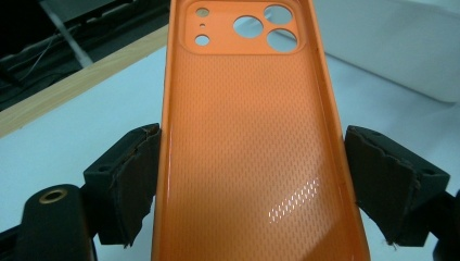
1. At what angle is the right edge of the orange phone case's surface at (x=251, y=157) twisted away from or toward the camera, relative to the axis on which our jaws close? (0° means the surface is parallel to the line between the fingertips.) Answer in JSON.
{"direction": "away", "degrees": 2}
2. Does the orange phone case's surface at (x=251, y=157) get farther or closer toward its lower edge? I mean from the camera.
Closer.
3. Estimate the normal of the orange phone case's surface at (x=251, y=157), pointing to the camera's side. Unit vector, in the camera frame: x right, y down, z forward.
x=0.03, y=-0.35, z=-0.94
